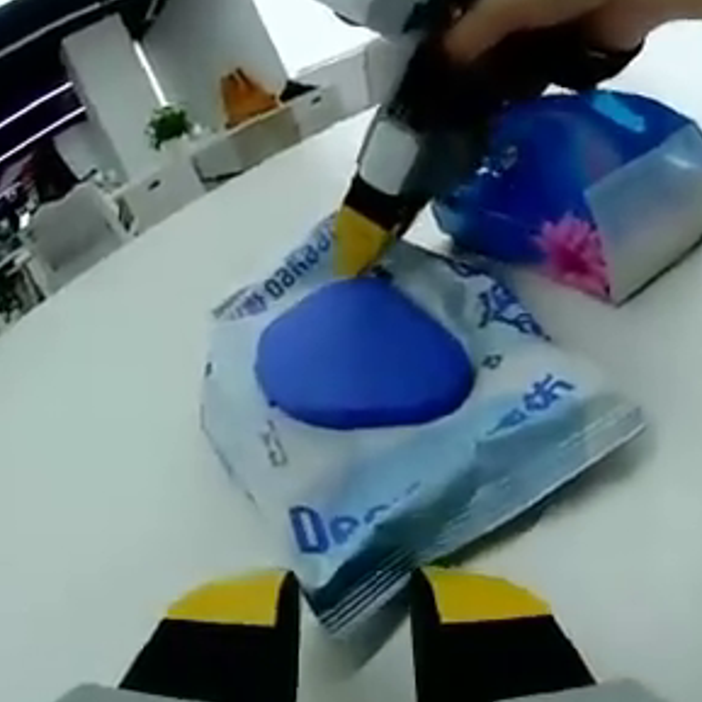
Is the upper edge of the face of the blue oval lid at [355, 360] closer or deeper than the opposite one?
Deeper
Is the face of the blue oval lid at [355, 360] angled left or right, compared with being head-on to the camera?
Left
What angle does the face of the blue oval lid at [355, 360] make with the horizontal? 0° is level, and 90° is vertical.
4°
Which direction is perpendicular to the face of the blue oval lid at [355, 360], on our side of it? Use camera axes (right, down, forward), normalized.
(-0.35, -0.75, -0.55)
